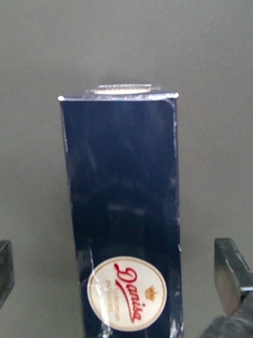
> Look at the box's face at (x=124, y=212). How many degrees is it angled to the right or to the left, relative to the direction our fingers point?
3 degrees to the left
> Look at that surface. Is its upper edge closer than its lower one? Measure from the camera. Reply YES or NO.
YES
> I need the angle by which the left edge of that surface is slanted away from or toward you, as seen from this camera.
4 degrees away from me
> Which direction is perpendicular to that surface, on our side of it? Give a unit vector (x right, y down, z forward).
[-0.06, 0.27, -0.96]
